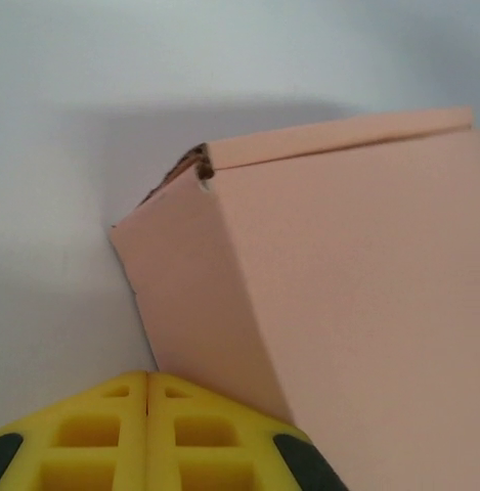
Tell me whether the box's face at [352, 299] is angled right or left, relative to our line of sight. Right.
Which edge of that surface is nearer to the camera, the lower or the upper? The lower edge.
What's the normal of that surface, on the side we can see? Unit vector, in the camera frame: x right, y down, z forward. x=0.60, y=-0.22, z=-0.77
